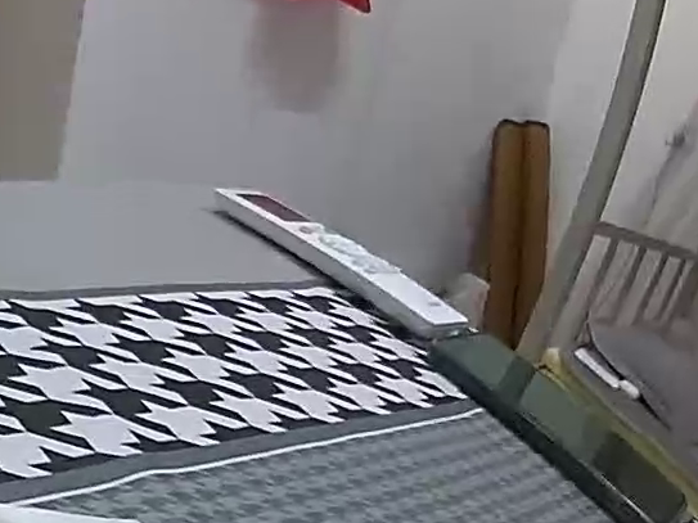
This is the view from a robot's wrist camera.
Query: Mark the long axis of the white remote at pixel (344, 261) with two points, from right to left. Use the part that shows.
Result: (465, 341) and (218, 189)
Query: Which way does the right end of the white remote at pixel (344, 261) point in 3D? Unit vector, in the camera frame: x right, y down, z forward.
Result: [0.75, 0.44, -0.49]
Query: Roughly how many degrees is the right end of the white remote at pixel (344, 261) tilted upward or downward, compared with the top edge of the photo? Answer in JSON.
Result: {"direction": "down", "degrees": 32}
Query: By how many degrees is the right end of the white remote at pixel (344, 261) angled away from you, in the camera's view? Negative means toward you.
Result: -31
